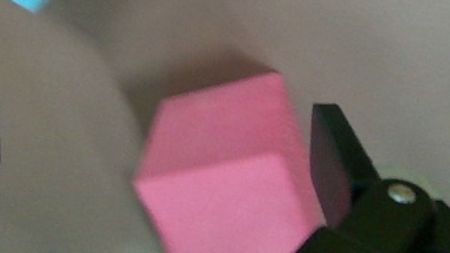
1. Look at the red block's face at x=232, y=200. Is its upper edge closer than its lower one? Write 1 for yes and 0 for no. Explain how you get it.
Normal (right, down, forward): (-0.11, 0.56, -0.82)
Result: 1
